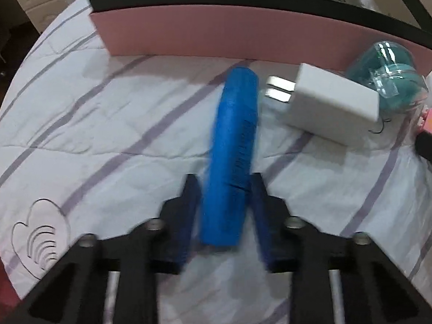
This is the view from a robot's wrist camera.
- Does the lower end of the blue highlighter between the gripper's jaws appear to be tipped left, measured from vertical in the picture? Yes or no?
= Yes.
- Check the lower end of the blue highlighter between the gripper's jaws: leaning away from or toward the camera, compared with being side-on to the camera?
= Toward the camera.
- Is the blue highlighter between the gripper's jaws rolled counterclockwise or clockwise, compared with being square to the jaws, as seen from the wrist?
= Clockwise.
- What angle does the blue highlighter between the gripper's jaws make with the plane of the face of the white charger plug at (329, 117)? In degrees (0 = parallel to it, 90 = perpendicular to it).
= 71°.
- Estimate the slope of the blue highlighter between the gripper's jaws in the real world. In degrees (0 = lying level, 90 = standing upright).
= 6°.
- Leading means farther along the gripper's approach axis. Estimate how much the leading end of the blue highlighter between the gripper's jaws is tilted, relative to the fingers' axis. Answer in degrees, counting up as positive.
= 54
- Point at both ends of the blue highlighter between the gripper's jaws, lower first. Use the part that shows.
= (216, 246) and (242, 67)
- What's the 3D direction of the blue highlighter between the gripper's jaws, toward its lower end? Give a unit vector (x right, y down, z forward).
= [-0.16, 0.97, -0.19]
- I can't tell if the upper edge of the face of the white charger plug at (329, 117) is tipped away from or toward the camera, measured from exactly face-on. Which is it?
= Toward the camera.
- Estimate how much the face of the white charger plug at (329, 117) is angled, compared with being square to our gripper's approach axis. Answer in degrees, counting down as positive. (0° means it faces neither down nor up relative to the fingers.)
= 40
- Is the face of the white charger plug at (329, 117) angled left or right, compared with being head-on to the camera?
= Left.
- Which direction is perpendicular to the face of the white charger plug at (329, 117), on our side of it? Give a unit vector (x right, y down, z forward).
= [-0.40, 0.84, -0.38]
